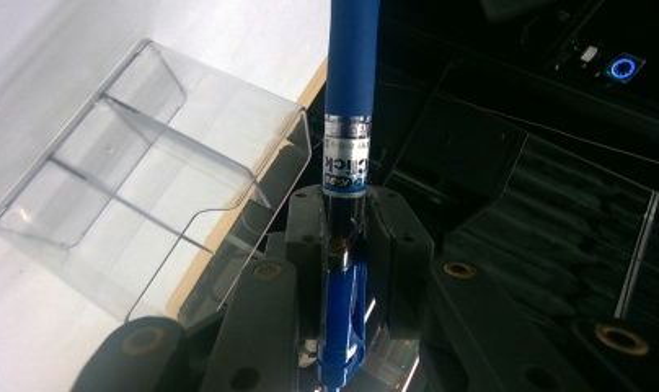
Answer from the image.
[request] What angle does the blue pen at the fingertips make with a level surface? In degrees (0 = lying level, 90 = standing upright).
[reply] 24°
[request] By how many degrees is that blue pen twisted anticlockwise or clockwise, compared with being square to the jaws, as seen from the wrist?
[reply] 0°
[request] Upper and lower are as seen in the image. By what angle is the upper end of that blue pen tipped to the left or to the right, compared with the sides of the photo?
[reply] right by 1°
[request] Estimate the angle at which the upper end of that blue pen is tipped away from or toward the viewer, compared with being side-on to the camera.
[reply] toward by 15°
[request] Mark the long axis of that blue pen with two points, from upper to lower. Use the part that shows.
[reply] (351, 0) and (343, 391)
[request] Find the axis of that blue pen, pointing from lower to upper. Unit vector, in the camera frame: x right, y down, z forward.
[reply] (0.01, -0.98, -0.20)
